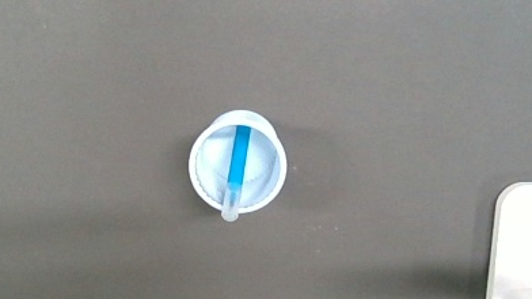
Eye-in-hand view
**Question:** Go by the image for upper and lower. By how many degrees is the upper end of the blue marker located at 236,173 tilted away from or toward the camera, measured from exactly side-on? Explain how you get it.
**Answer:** Ends: upper 244,126; lower 228,221
Axis, lower to upper (right, down, forward): (0.16, -0.98, 0.11)
Result: 3° away from the camera.

